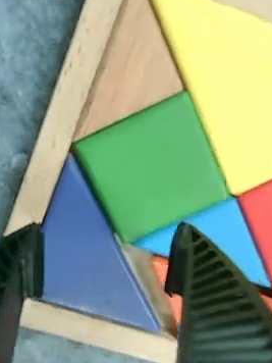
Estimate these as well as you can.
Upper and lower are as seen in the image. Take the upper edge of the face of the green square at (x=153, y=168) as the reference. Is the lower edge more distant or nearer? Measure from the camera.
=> More distant.
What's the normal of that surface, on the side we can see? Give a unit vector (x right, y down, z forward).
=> (0.16, 0.32, -0.93)
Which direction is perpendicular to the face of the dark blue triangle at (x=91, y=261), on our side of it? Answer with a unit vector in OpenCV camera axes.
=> (0.11, 0.33, -0.94)
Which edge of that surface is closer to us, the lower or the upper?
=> Upper.
